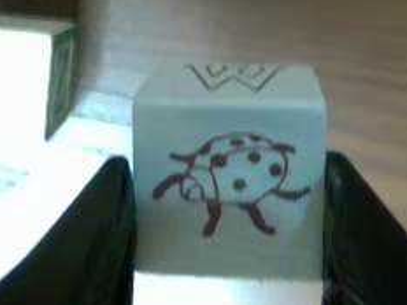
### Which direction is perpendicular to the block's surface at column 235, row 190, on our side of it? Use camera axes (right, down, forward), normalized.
x=-0.07, y=0.25, z=-0.97

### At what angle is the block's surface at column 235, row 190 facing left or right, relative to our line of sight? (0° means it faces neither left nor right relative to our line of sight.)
1° left.

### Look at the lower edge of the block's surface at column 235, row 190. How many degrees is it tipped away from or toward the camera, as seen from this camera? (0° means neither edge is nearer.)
18° away.

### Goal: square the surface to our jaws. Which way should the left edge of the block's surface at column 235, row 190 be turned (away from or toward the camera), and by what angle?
Turn it 3° toward the camera.

